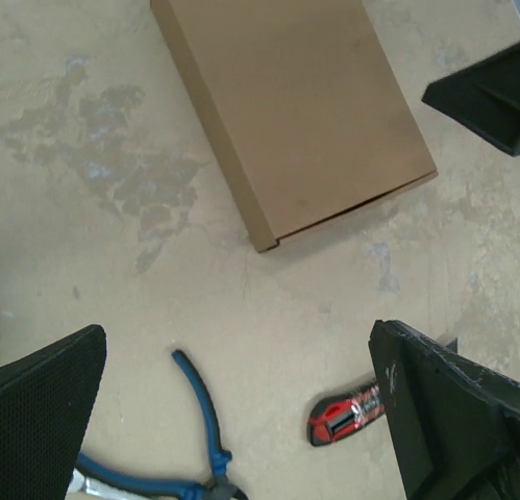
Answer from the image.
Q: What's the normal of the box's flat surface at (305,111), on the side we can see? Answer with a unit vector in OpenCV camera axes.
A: [0.28, -0.14, -0.95]
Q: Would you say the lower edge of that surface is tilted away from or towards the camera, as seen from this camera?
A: towards
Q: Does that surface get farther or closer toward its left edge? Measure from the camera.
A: closer
